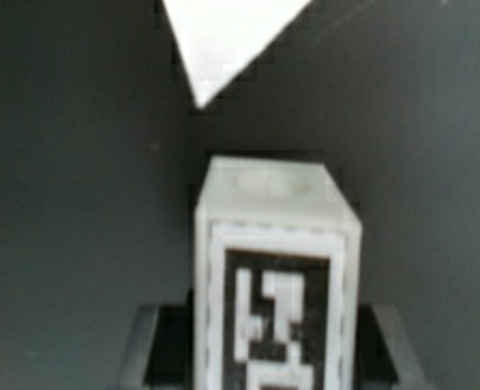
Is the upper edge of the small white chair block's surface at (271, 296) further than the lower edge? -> no
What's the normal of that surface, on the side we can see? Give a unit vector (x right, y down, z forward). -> (-0.03, 0.24, -0.97)
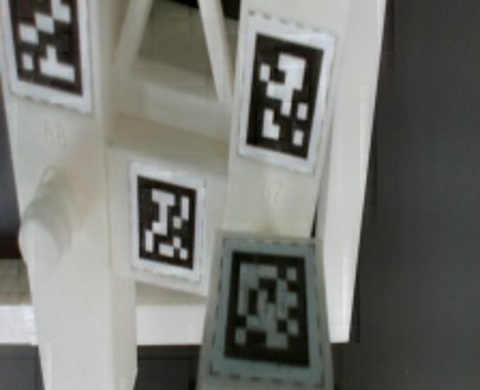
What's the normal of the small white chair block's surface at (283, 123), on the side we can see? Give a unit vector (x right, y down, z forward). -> (-0.07, 0.51, -0.85)
